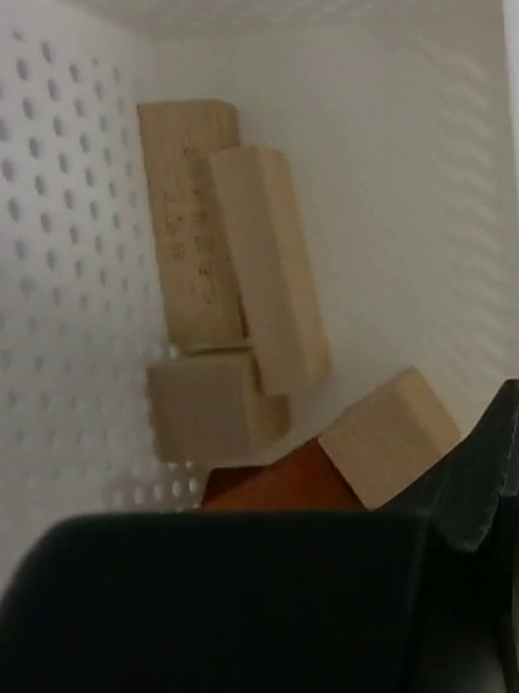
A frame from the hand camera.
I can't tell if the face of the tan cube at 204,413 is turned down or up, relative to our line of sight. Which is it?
Down.
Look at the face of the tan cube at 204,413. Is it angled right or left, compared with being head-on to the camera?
Left.
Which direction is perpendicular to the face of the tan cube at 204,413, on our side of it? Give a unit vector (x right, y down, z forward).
x=-0.40, y=0.14, z=-0.91
